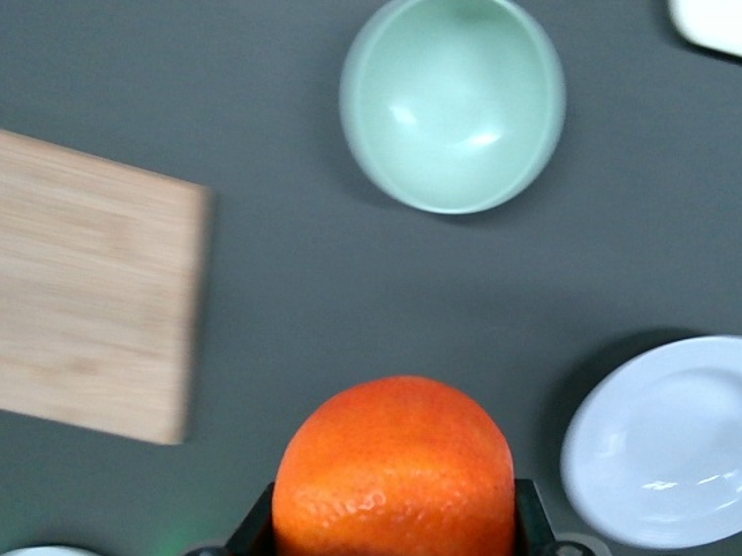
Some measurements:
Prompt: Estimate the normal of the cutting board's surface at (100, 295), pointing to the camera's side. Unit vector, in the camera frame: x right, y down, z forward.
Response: [-0.11, 0.29, -0.95]

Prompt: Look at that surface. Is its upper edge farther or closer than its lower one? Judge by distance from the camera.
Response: Closer

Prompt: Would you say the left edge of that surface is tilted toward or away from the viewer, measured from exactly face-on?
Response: Away

